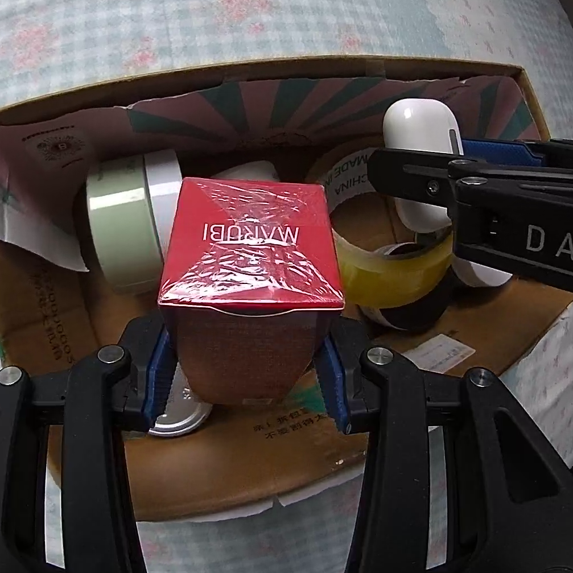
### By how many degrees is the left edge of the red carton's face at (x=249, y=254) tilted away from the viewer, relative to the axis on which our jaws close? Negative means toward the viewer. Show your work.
Normal (right, down, forward): [0.15, -0.46, -0.88]
Line between the fingertips: [0.99, -0.01, 0.12]
Result: -2

